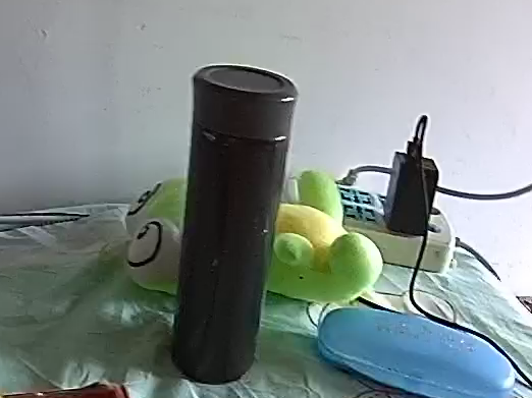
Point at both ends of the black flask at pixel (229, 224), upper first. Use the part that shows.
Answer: (242, 66) and (212, 383)
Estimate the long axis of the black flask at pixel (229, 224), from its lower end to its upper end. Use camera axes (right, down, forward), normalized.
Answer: [0.12, -0.91, -0.40]
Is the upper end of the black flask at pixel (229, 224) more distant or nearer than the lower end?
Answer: nearer
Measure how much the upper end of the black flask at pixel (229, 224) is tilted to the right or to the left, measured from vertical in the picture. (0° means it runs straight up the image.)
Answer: right by 5 deg
